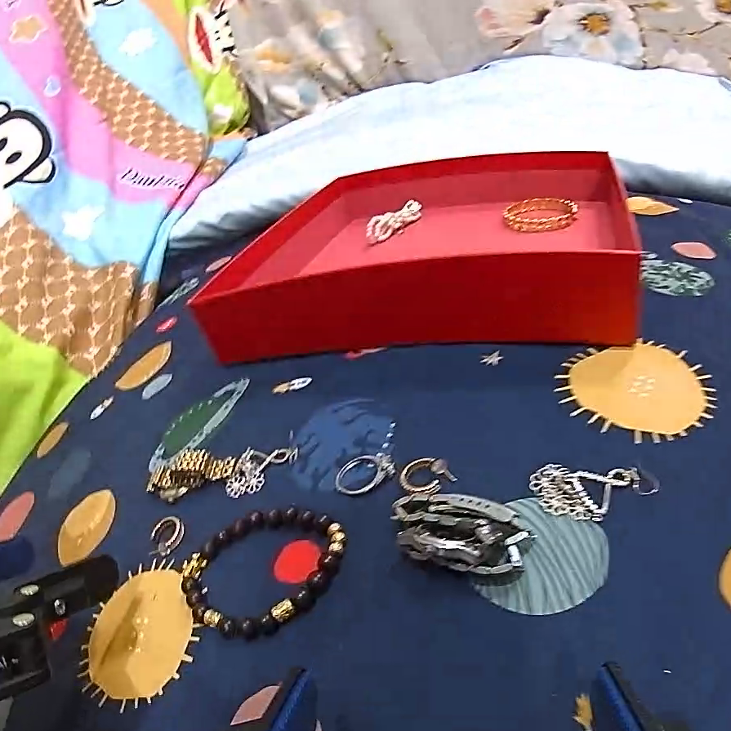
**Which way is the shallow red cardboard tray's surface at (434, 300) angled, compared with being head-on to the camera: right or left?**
Left.

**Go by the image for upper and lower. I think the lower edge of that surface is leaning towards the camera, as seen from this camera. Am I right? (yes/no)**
No.

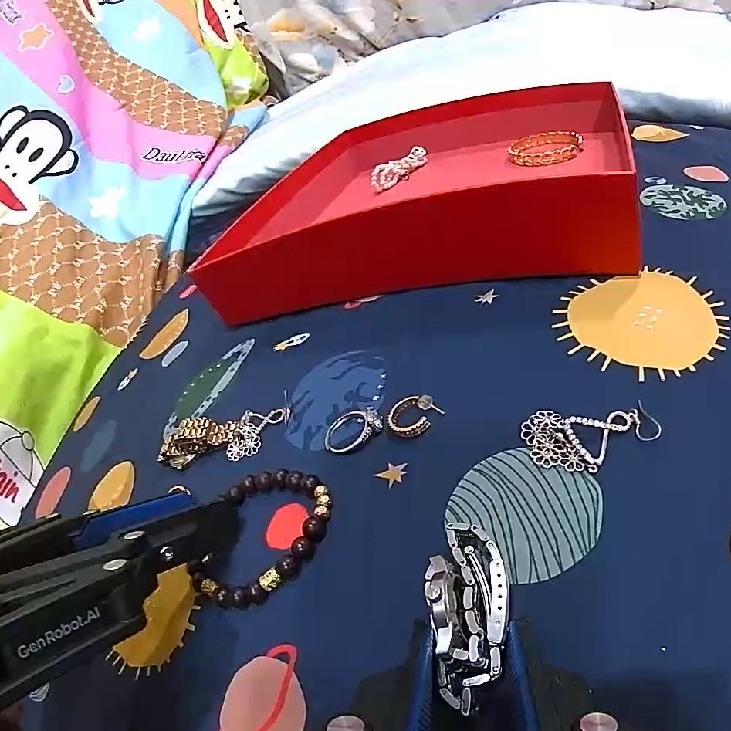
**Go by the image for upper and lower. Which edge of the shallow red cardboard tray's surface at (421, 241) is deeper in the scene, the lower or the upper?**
Lower.

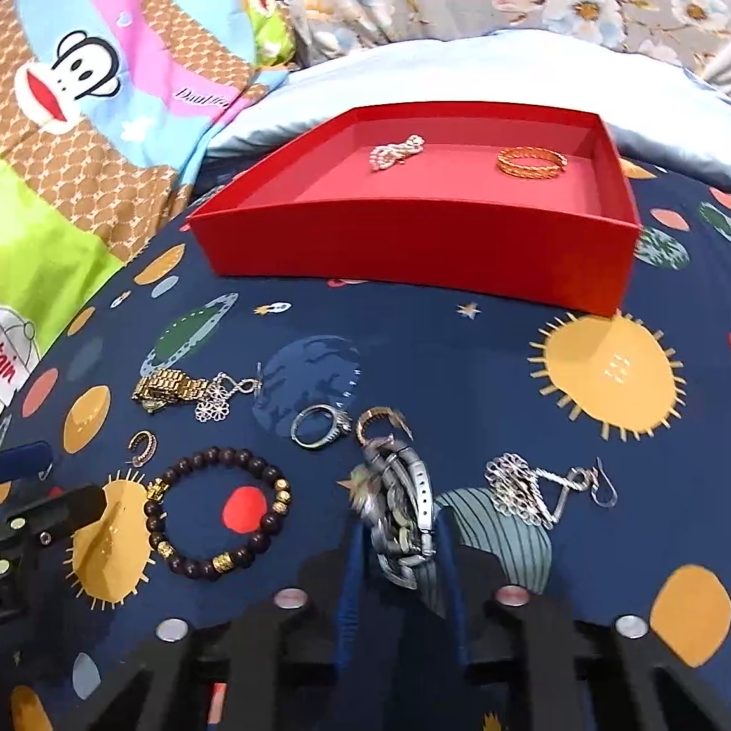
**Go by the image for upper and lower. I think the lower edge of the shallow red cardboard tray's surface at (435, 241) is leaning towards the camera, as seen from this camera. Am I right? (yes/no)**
No.

